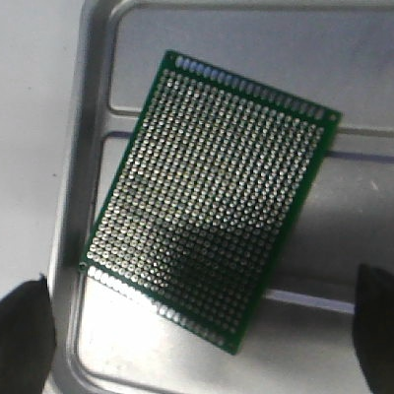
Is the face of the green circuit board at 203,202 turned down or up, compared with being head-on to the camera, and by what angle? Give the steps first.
Normal (right, down, forward): x=-0.27, y=-0.03, z=-0.96
Result: 1 degree up.
